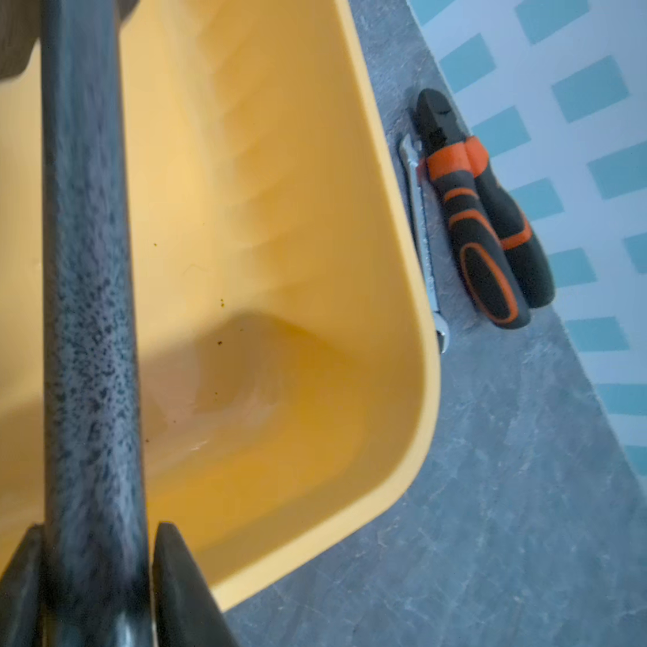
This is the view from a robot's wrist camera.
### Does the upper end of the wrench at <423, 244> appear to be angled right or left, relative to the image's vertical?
left

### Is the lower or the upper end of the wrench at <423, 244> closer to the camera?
lower

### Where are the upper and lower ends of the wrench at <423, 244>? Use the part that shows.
<404, 134> and <442, 353>

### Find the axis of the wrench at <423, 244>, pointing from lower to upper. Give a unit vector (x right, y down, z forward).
x=-0.14, y=-0.99, z=0.08

